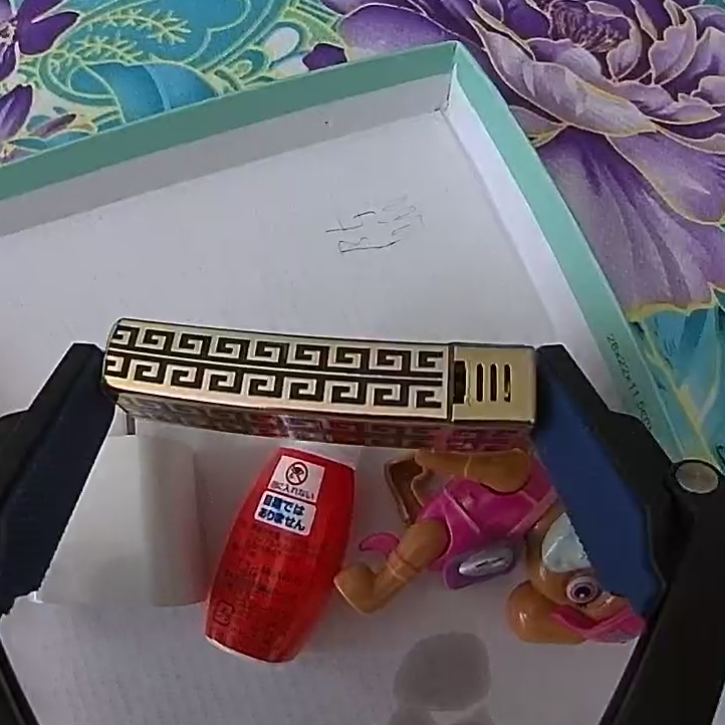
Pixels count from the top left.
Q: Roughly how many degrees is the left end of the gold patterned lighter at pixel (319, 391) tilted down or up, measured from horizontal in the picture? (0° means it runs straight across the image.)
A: 5 degrees up
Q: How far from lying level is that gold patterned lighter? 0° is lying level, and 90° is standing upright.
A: 2 degrees
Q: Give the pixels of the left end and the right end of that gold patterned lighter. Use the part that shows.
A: (104, 362) and (535, 403)
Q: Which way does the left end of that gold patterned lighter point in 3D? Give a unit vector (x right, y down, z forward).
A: (-1.00, -0.09, 0.00)
